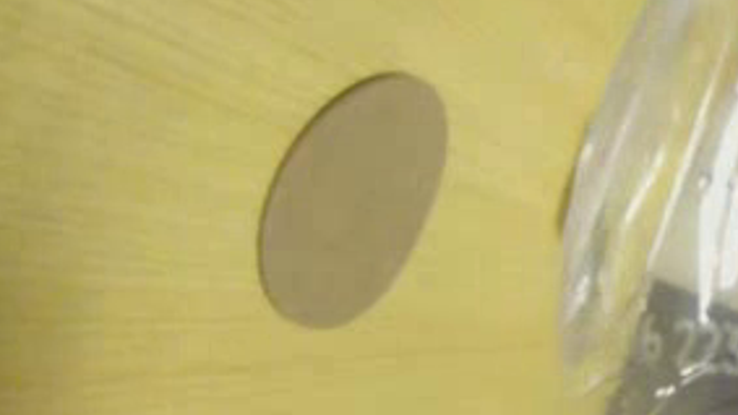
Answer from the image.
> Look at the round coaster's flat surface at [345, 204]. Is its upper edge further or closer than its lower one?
Closer
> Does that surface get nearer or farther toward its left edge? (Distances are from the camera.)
Nearer
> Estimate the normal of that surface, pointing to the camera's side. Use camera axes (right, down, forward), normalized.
(0.71, 0.28, -0.64)
